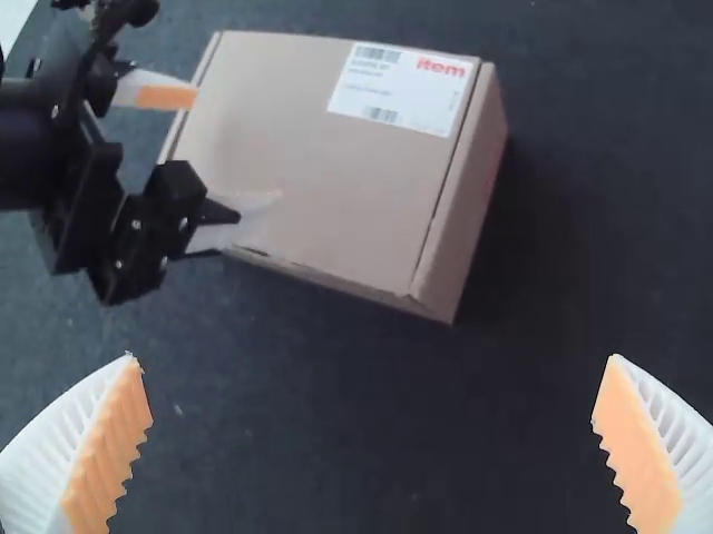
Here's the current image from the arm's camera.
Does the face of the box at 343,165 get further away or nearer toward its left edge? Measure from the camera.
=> Further away
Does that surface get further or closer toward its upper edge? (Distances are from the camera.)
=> Further
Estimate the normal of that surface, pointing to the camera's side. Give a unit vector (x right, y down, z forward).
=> (-0.31, -0.21, -0.93)
